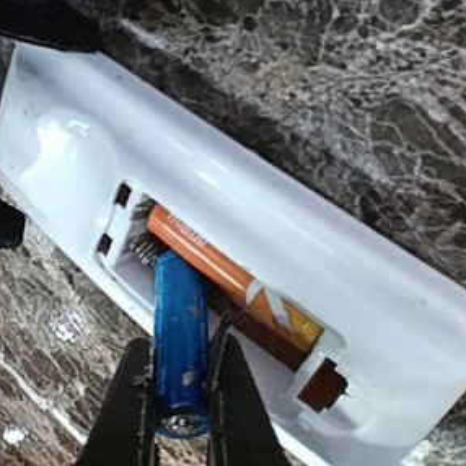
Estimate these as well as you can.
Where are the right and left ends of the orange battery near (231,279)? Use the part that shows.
(314,343) and (149,212)
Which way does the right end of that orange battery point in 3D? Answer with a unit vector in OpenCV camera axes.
[0.76, 0.59, -0.26]
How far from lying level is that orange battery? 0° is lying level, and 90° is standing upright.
3°
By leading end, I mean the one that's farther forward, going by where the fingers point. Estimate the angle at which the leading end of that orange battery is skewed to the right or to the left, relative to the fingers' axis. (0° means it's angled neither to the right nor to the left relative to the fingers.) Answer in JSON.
{"direction": "left", "degrees": 48}
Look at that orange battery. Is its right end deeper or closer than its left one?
Closer
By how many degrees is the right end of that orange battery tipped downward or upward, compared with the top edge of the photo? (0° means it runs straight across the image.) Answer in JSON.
{"direction": "down", "degrees": 38}
